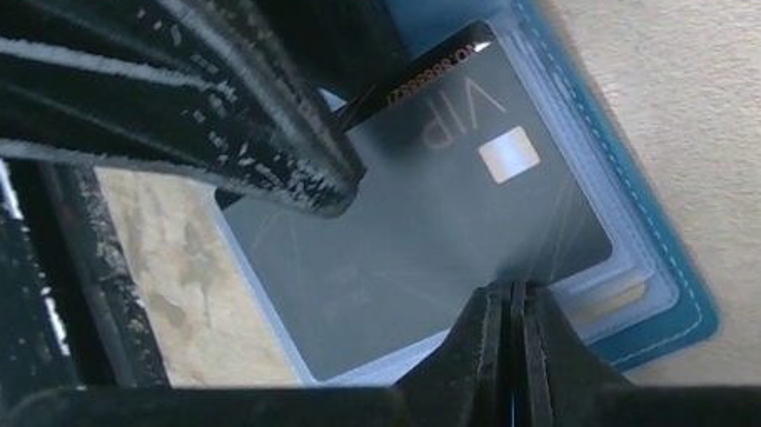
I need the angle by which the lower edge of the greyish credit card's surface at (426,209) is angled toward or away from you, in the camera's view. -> away from me by 15 degrees
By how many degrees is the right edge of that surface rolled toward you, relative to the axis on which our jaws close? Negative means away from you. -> 16
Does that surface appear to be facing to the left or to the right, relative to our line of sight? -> to the left
